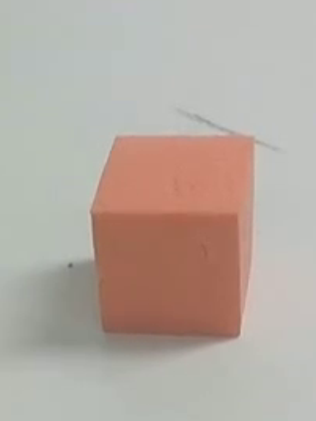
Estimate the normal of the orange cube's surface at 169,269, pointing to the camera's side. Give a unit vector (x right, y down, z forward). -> x=-0.14, y=0.58, z=-0.80
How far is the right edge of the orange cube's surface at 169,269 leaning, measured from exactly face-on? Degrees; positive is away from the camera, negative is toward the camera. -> -10
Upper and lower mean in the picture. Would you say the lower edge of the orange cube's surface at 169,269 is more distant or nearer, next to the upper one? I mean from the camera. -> more distant
